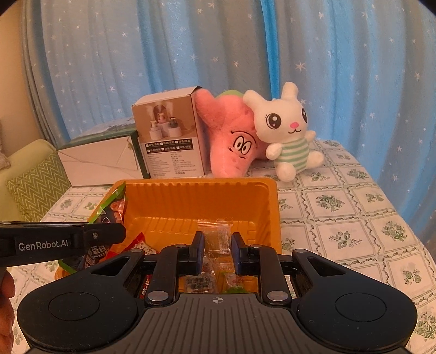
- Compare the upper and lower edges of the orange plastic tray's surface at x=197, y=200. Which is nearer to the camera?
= upper
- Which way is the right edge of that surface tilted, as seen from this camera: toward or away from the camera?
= toward
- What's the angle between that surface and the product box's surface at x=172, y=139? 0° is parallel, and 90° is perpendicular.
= 9°
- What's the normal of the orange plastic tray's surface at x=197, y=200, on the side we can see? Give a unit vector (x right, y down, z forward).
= (-0.19, 0.40, -0.90)
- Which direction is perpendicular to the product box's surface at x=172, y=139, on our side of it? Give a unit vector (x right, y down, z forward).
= (-0.10, 0.52, -0.85)
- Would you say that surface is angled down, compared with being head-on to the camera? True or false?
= true
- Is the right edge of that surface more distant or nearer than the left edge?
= nearer
